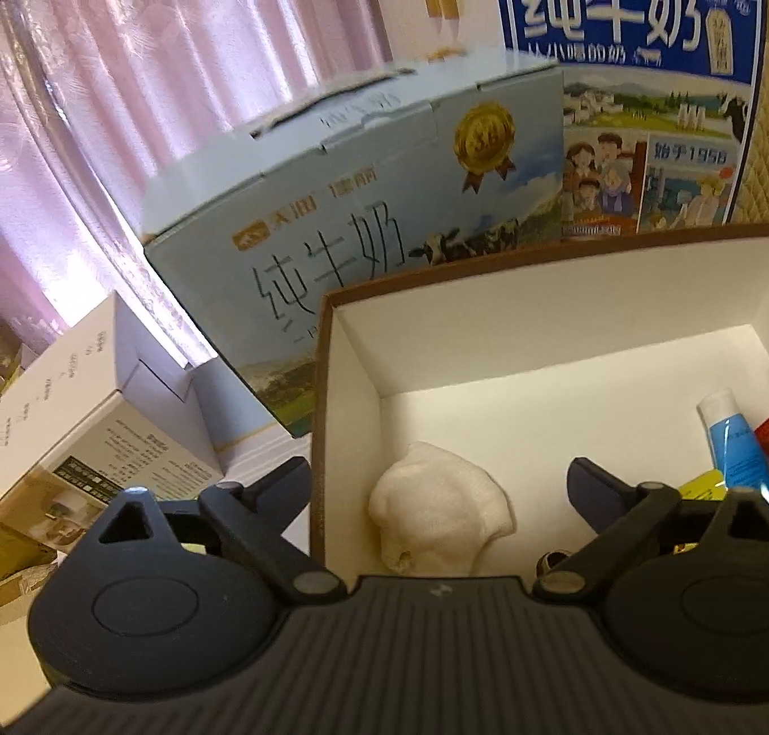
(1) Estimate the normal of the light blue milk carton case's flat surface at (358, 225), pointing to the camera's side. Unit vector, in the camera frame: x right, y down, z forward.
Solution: [0.45, 0.63, -0.63]
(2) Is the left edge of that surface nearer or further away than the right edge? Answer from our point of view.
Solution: nearer
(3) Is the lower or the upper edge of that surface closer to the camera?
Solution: upper
